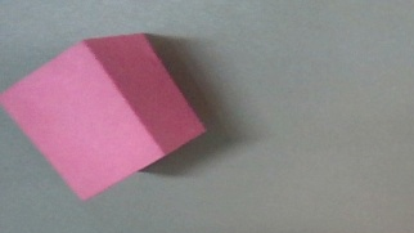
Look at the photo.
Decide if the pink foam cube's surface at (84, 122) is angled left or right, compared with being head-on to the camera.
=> Left.
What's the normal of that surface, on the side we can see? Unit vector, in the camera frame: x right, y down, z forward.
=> x=-0.37, y=0.19, z=-0.91
